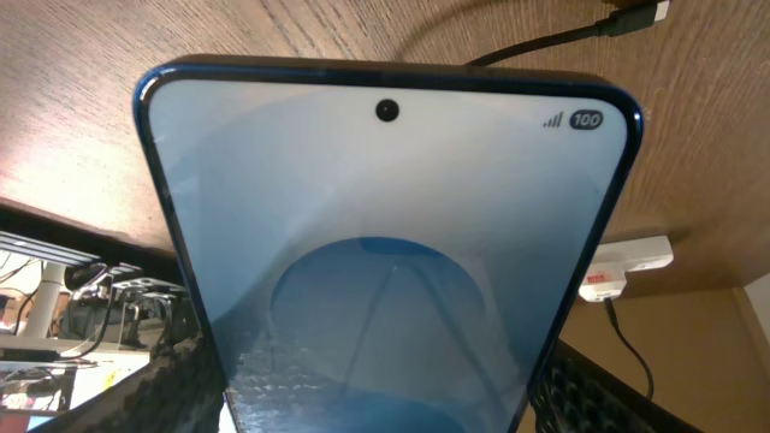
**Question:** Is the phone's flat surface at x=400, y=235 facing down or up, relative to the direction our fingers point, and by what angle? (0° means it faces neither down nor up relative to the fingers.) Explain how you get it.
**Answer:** Normal (right, down, forward): (-0.03, 0.51, -0.86)
Fingers: (0.01, -0.44, 0.90)
Result: Down by 5 degrees.

